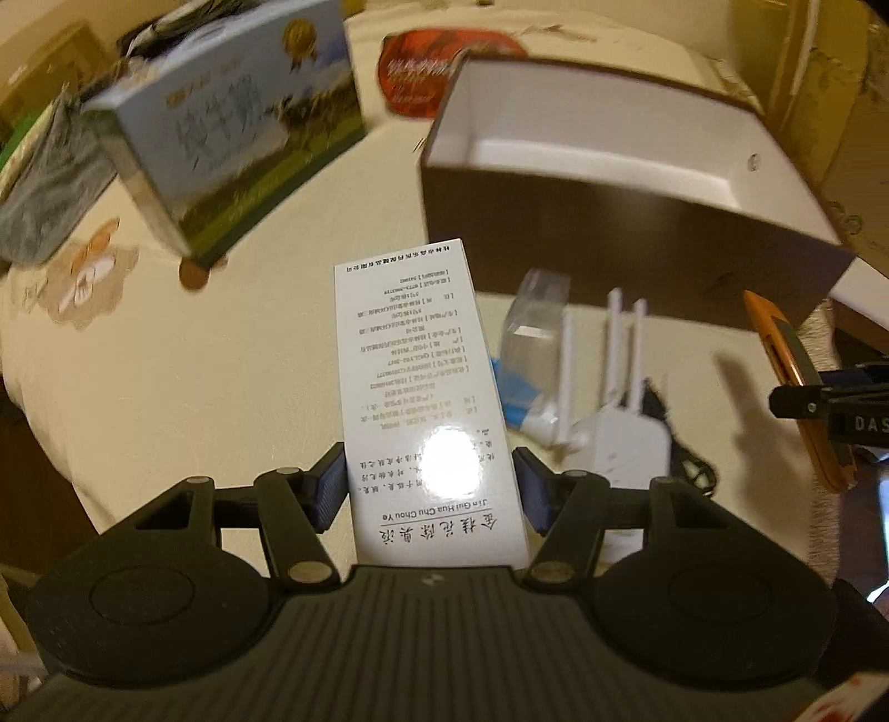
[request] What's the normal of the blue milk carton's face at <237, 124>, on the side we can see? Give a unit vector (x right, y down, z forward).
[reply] x=0.85, y=0.43, z=-0.31
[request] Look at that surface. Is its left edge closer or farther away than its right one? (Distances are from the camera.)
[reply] Closer.
